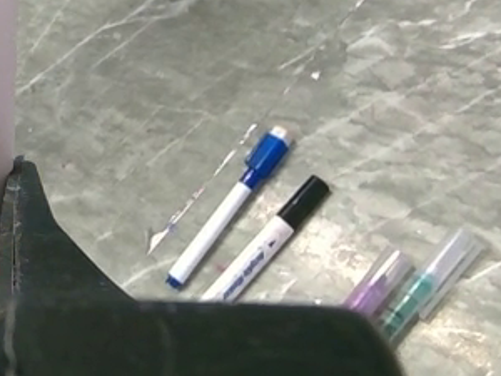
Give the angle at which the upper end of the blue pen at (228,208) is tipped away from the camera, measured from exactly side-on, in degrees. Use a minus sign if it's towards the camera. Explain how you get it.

Ends: upper (286,130); lower (170,285)
Axis, lower to upper (right, down, forward): (0.58, -0.80, 0.12)
Result: 4

